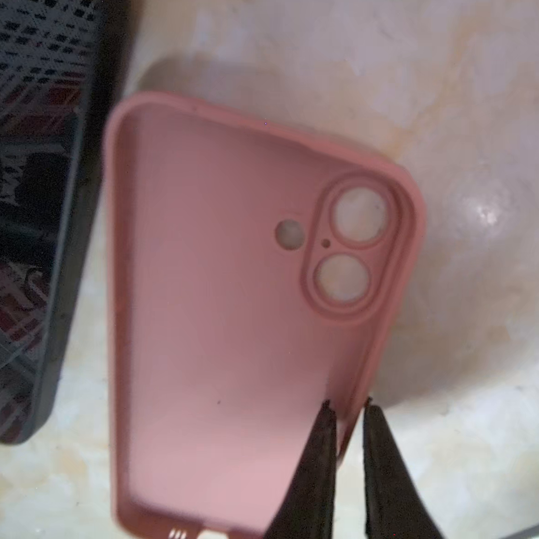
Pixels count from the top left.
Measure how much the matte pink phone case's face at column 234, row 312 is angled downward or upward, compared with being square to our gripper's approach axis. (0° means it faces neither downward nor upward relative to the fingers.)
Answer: up by 6°
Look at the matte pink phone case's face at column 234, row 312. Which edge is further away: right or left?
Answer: left
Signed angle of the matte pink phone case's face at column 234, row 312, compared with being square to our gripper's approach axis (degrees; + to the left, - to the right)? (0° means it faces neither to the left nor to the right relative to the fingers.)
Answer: 3
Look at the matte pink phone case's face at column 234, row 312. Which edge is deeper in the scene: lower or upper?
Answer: lower
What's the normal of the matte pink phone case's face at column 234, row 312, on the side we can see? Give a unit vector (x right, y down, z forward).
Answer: x=-0.26, y=0.39, z=-0.88
